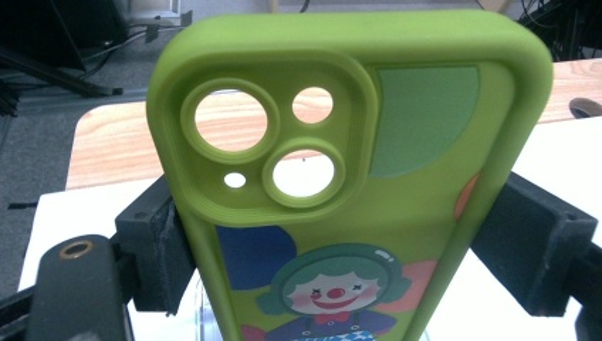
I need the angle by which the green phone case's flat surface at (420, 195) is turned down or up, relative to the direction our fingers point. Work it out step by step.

Normal (right, down, forward): (0.09, 0.58, -0.81)
Fingers: (0.00, -0.30, 0.95)
Result: Down by 18 degrees.

